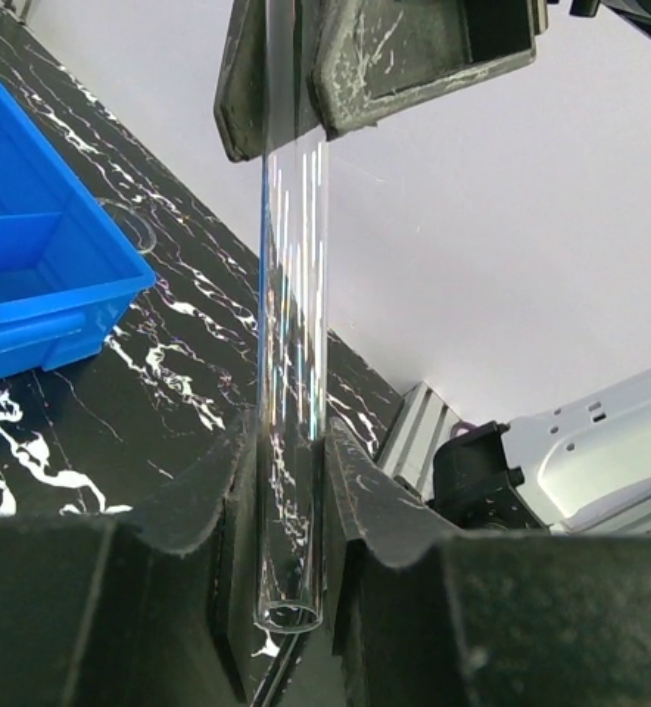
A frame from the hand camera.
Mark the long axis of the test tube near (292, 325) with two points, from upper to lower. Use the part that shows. (294, 0) and (290, 632)
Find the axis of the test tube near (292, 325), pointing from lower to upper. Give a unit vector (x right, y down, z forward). [0.00, -1.00, 0.08]
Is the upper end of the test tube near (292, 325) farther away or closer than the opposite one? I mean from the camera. farther away
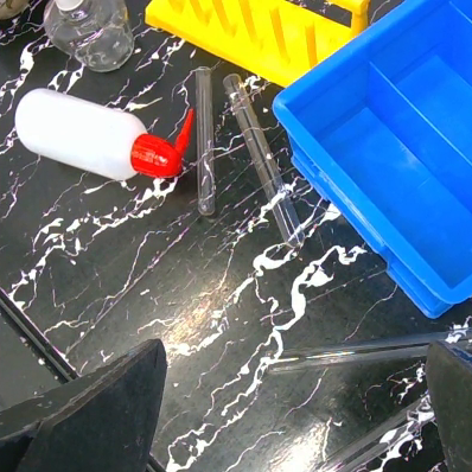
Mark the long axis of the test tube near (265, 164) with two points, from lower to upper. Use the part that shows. (297, 245) and (229, 75)
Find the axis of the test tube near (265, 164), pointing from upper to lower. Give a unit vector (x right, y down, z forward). [0.30, 0.86, -0.41]
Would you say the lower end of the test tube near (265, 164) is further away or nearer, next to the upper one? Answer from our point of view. nearer
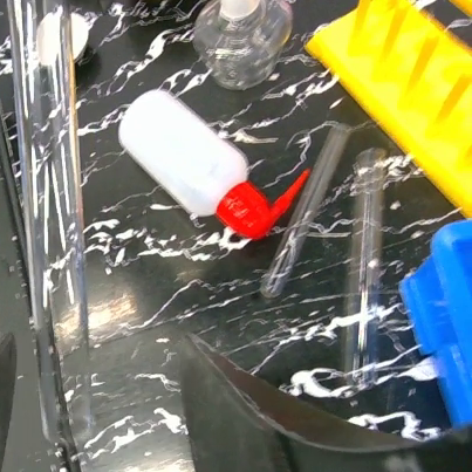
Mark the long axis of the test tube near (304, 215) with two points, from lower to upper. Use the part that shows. (267, 297) and (343, 125)
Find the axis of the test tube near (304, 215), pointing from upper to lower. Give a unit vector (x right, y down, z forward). [-0.38, 0.88, -0.27]
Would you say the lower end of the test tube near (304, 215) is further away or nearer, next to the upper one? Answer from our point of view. nearer
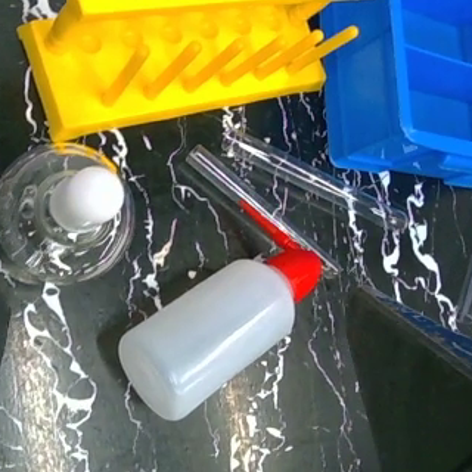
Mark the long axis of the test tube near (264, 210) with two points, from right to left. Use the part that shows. (341, 269) and (189, 153)
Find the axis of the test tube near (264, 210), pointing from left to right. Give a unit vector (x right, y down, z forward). [0.72, 0.52, 0.45]
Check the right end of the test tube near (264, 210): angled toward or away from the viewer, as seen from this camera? away from the viewer
